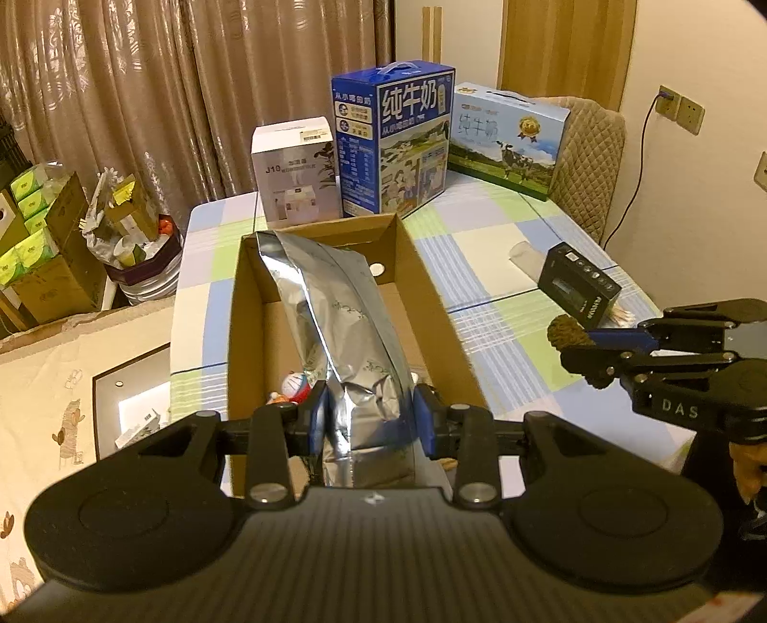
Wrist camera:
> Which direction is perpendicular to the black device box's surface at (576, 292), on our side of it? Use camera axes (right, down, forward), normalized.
(-0.86, 0.37, -0.34)
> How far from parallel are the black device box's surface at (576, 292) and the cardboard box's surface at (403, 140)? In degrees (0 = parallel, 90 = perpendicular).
71 deg.
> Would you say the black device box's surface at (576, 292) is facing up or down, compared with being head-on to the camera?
Down.
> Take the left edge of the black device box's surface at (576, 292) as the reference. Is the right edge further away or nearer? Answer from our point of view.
Nearer.
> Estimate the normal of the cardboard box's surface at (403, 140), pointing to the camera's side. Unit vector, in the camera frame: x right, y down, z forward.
(0.75, 0.49, -0.44)
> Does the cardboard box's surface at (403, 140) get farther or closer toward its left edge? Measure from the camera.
Closer.
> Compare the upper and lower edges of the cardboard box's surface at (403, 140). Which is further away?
Lower.
